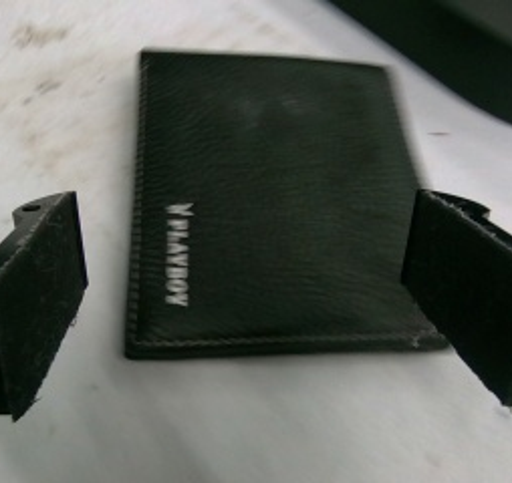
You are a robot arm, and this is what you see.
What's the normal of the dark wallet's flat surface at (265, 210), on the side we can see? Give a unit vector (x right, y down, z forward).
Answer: (0.21, -0.47, -0.86)
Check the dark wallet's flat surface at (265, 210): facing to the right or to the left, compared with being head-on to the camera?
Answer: Right.
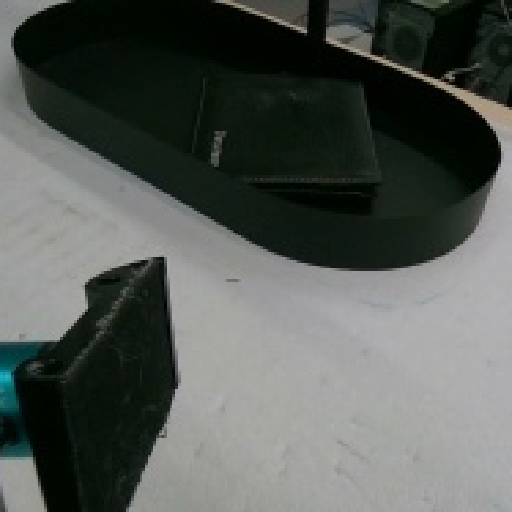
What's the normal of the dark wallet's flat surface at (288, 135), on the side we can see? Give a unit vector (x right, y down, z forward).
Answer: (-0.03, -0.73, -0.68)
